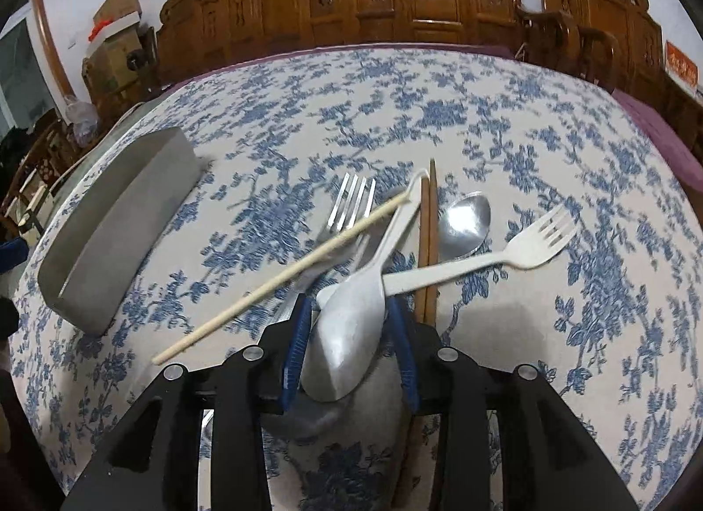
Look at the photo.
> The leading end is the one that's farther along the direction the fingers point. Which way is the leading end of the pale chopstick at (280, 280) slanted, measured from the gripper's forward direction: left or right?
Right
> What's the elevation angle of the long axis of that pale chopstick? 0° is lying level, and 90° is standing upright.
2 degrees
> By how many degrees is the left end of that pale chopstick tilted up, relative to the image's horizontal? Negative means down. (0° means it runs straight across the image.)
-34
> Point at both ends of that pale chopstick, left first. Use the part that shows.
(154, 364) and (409, 194)
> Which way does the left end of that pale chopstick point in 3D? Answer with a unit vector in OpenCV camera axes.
(-0.81, 0.56, -0.18)
